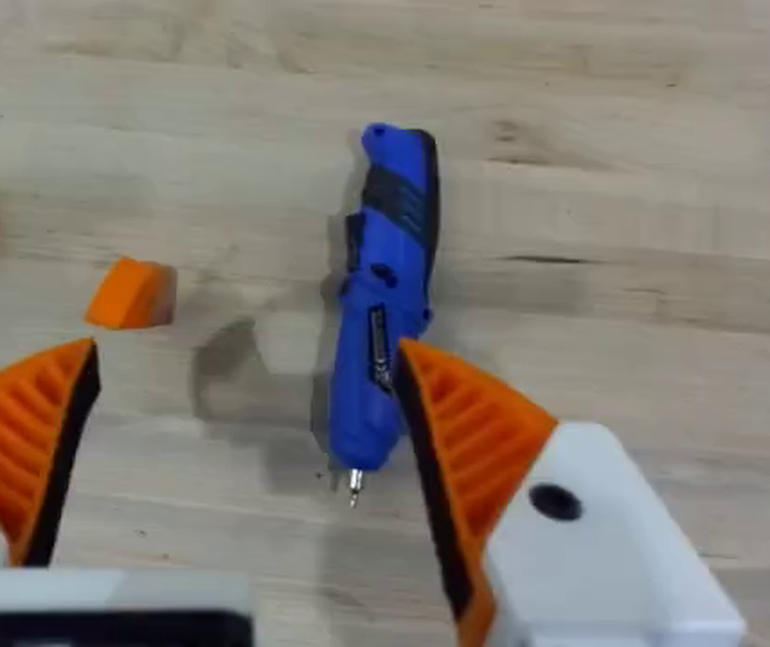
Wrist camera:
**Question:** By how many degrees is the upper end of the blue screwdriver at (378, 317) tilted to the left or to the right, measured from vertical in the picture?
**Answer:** To the right by 9 deg

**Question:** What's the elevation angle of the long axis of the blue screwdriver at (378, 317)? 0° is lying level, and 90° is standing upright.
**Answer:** 3 deg

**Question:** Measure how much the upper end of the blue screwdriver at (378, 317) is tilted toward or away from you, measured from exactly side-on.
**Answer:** Away from me by 4 deg

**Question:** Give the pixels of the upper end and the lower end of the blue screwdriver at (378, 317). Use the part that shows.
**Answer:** (409, 126) and (347, 504)

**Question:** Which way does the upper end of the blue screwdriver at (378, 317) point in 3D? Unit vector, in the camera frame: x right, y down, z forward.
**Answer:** [0.16, -0.99, 0.06]

